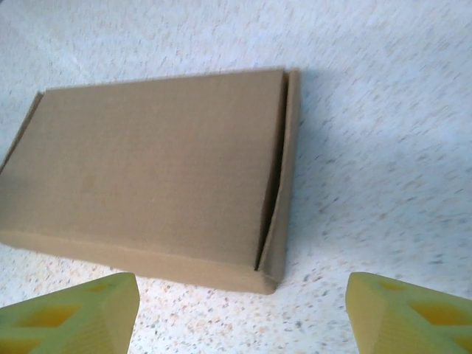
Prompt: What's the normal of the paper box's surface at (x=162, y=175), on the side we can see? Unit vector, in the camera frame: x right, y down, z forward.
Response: (-0.30, -0.41, -0.86)

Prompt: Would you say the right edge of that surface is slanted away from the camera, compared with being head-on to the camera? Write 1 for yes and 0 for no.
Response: 0

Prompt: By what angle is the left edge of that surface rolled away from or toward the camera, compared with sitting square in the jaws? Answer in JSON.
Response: {"direction": "away", "degrees": 16}

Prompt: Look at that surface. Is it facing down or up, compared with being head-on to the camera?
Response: up

